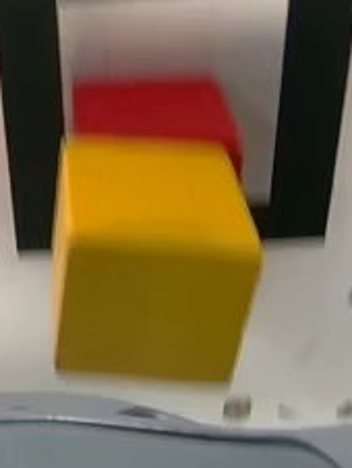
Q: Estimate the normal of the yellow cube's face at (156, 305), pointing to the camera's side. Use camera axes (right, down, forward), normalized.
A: x=0.11, y=0.58, z=-0.81
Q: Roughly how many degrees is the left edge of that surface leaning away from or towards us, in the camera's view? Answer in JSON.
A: {"direction": "towards", "degrees": 6}
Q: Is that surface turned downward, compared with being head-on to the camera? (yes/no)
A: yes
